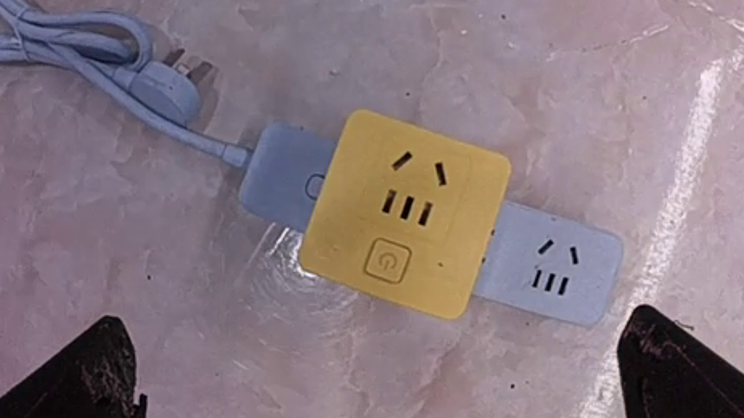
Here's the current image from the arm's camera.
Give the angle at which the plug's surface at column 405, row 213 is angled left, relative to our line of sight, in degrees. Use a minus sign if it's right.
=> 0
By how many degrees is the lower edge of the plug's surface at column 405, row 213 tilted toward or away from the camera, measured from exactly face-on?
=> Toward by 4°
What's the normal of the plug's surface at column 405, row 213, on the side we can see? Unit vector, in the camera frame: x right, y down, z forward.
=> x=-0.05, y=-0.08, z=-1.00
